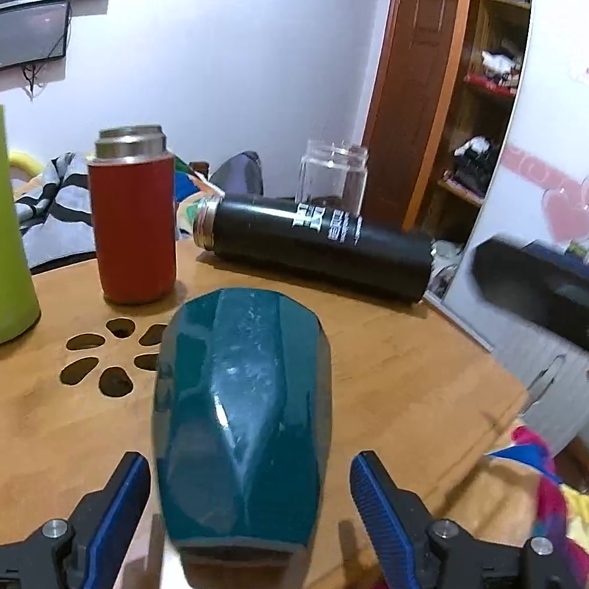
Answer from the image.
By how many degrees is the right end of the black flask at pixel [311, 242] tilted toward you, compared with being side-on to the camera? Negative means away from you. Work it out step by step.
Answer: Ends: right [428, 278]; left [191, 216]
Axis, left to right (right, down, forward): [0.96, 0.26, -0.06]
Result: 3
